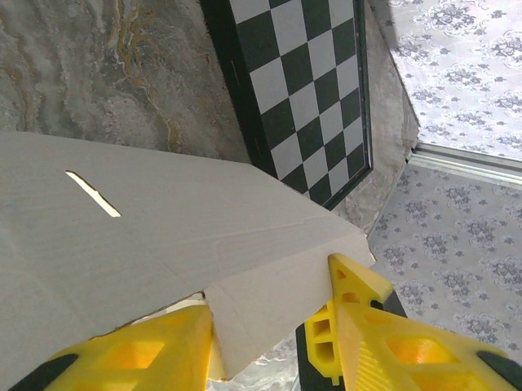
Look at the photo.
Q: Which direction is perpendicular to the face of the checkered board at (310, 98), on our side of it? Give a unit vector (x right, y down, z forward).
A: [0.66, 0.30, -0.68]
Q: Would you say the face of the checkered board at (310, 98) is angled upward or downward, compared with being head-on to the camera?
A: Down
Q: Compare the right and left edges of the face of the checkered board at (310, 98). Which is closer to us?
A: Left
